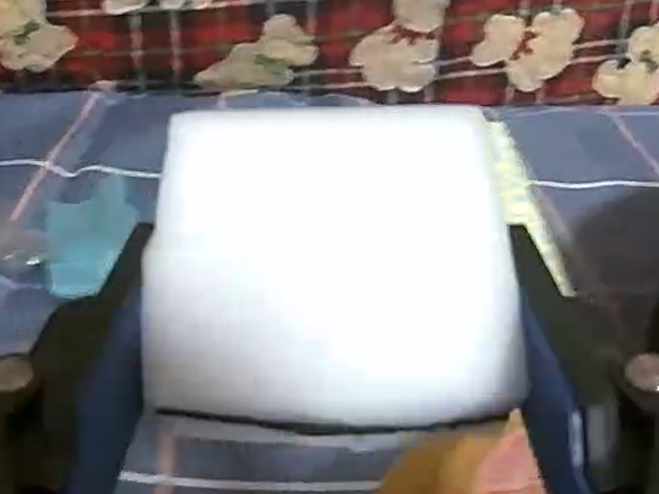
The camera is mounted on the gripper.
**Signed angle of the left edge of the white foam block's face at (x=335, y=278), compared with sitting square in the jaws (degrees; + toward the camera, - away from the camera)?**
0

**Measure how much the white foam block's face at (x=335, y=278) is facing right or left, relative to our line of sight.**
Right by 1°.

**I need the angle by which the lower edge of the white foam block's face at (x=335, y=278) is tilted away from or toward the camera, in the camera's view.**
Toward by 21°.

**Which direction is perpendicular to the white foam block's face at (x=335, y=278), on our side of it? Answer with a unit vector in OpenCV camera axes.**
[0.01, -0.39, -0.92]

